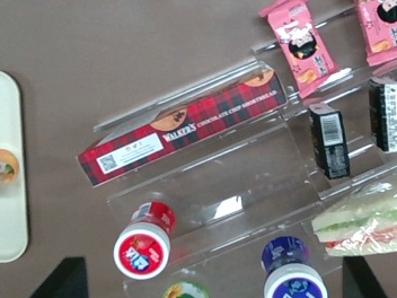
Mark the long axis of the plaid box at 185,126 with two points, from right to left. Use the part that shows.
281,85 and 83,170

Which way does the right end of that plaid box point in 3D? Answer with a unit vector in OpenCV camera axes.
x=0.91, y=-0.39, z=-0.17

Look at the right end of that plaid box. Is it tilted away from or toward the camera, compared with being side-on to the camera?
toward the camera

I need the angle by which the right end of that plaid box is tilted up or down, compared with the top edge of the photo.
up by 23°

